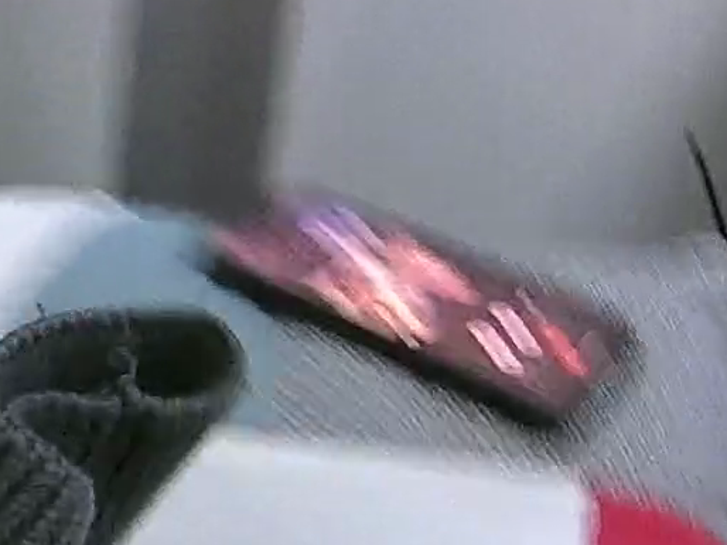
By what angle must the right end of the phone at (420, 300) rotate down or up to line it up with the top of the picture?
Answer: Turn it up by 23 degrees
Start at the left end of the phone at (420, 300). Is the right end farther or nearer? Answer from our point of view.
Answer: Nearer
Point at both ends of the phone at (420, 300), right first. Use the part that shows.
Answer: (618, 388) and (218, 216)
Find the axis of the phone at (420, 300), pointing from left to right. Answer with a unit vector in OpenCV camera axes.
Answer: [0.86, 0.35, -0.37]
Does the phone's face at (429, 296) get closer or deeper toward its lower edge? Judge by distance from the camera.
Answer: Closer
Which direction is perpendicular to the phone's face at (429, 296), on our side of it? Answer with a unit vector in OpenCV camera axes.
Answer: [0.12, -0.85, -0.51]
